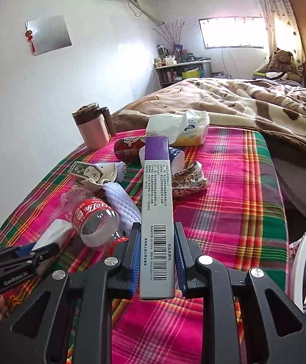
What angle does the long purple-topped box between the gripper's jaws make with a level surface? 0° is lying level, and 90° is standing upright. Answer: 16°.
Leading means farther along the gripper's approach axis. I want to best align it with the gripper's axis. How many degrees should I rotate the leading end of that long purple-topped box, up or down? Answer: Turn it down by 42°.
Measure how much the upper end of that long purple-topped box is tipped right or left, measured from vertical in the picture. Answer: 0°.
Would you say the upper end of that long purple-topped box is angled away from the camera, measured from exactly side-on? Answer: Yes.
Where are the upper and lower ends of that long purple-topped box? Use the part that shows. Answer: (157,135) and (157,300)
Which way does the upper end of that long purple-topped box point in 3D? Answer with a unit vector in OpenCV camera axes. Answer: [0.02, -0.82, 0.57]
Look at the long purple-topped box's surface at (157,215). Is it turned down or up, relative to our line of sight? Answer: Up.
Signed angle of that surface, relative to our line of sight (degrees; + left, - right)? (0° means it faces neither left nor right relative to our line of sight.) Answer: 0
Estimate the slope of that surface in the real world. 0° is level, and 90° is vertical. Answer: 21°.
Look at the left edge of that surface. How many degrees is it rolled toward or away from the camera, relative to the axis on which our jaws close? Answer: Away by 1°.
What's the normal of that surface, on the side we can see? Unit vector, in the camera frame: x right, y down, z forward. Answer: [-0.02, -0.57, -0.82]
